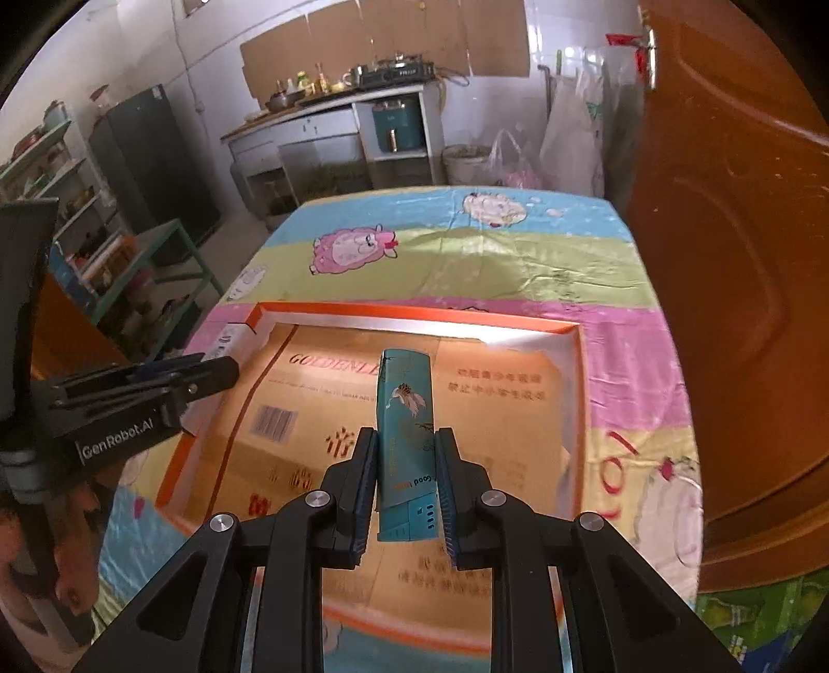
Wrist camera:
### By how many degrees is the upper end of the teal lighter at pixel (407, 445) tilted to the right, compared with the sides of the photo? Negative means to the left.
-2

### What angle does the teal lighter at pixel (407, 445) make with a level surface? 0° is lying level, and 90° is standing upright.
3 degrees

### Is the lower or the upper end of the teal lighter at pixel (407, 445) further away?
the upper end

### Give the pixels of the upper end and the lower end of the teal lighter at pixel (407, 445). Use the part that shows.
(403, 348) and (410, 541)

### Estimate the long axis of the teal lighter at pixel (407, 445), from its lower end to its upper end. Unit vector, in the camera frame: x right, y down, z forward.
[-0.05, -0.79, 0.62]

